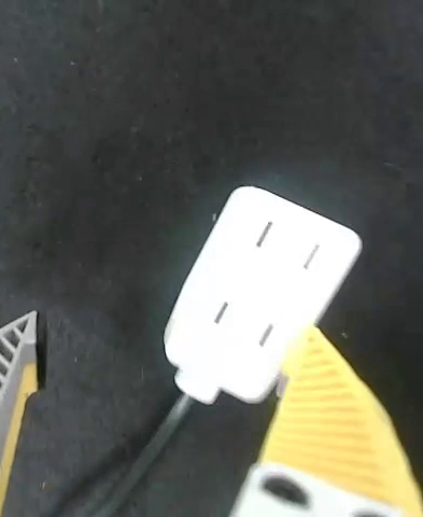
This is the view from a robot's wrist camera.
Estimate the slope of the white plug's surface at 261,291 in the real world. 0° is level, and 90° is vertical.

9°

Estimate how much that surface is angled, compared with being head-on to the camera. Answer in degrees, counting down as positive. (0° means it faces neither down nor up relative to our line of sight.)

7

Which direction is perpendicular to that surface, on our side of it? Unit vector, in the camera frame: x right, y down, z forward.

x=-0.01, y=0.06, z=-1.00

